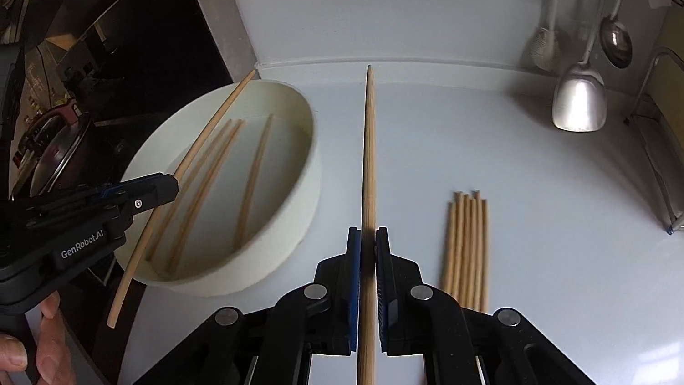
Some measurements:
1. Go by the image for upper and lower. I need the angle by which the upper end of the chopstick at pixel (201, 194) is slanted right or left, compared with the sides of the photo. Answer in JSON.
{"direction": "right", "degrees": 26}
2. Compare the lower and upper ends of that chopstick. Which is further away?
the upper end
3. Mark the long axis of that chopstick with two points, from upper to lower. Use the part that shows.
(242, 119) and (168, 273)
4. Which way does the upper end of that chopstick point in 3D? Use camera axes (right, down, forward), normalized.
x=0.19, y=-0.83, z=0.53
